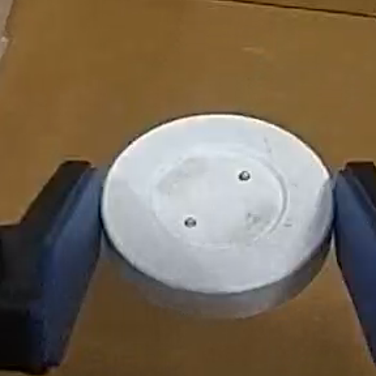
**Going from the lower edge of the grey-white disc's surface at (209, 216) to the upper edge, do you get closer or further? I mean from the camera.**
further

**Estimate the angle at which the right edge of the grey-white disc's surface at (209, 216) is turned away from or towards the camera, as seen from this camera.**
towards the camera by 5°

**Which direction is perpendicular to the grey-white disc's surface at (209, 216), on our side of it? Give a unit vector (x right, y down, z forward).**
[-0.08, -0.58, -0.81]

